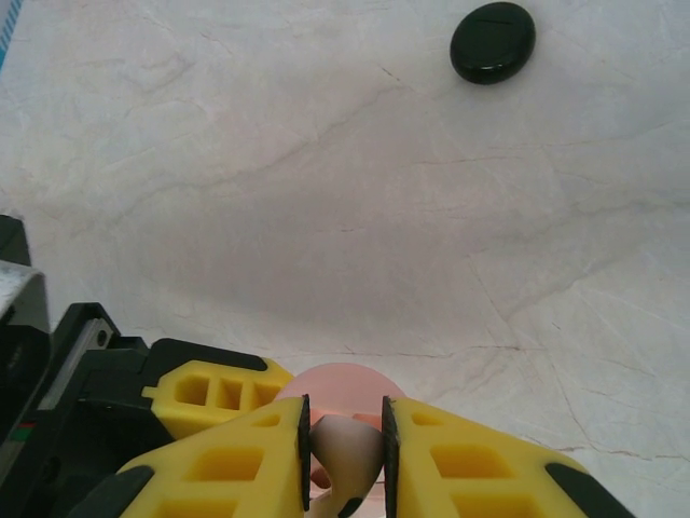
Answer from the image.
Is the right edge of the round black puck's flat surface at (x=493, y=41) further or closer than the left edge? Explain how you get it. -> Normal (right, down, forward): [-0.40, -0.14, -0.91]
Result: closer
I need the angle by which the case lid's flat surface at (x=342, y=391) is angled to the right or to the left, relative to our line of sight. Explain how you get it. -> Normal (right, down, forward): [0.04, -0.84, -0.53]
Result: 3 deg right
